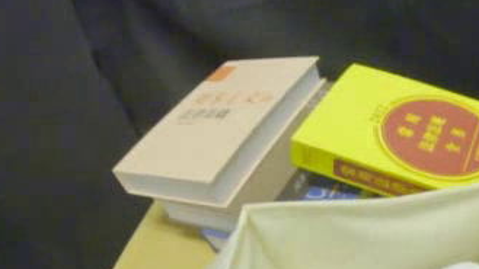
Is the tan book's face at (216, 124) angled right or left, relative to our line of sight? left
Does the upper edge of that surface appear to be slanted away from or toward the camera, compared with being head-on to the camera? away from the camera
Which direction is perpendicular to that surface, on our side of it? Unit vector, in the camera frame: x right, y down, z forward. x=-0.37, y=-0.79, z=-0.50
